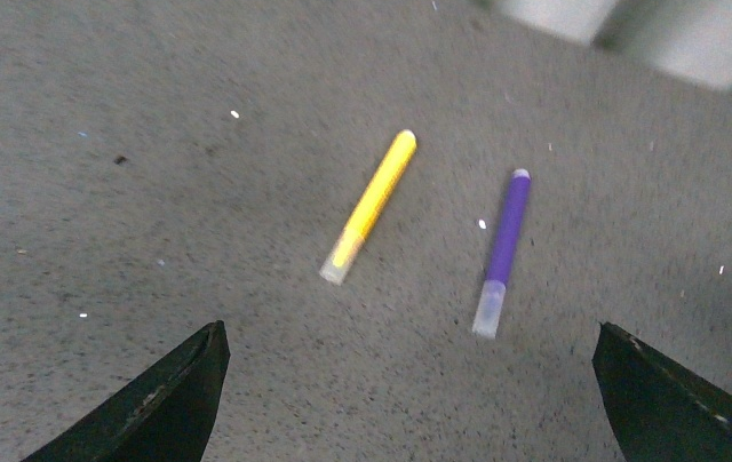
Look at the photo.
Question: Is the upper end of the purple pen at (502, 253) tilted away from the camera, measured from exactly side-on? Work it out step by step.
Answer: Ends: upper (523, 169); lower (482, 335)
Axis, lower to upper (right, down, forward): x=0.32, y=-0.86, z=0.38
Result: Yes

